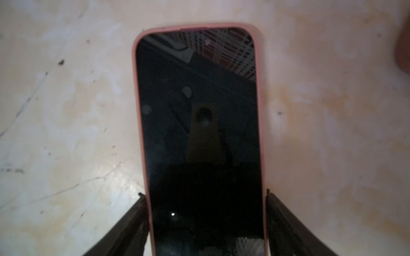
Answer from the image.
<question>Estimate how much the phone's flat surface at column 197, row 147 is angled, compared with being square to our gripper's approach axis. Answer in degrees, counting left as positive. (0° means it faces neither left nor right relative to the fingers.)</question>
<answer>0</answer>
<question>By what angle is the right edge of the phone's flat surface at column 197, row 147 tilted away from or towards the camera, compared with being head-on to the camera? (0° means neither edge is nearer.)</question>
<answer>3 deg towards</answer>
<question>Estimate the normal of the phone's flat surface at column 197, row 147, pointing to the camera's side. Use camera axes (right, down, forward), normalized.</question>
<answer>(-0.01, 0.04, -1.00)</answer>
